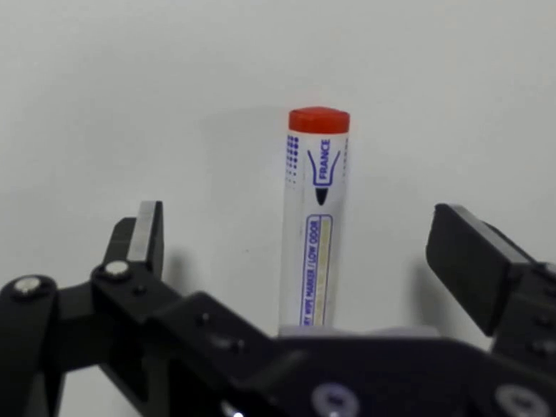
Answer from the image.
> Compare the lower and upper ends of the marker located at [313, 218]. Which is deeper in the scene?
the lower end
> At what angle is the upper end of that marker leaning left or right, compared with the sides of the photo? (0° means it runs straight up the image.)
right by 3°
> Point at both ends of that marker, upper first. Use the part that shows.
[318, 107] and [307, 333]
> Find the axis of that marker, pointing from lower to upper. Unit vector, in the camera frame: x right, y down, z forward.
(0.03, -0.92, -0.38)
